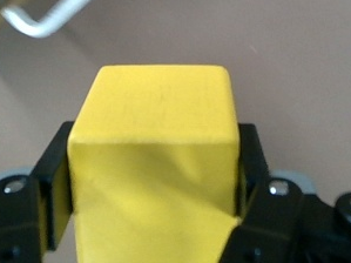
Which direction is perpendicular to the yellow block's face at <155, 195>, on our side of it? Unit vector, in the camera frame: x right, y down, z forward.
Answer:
x=-0.03, y=0.48, z=-0.87
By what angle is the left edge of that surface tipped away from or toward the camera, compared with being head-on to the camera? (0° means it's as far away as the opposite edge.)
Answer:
5° away
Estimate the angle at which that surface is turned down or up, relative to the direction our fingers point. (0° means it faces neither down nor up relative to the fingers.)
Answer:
4° down
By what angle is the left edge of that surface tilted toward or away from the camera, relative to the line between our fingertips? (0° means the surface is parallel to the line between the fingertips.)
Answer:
1° away
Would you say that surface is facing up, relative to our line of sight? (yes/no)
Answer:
no
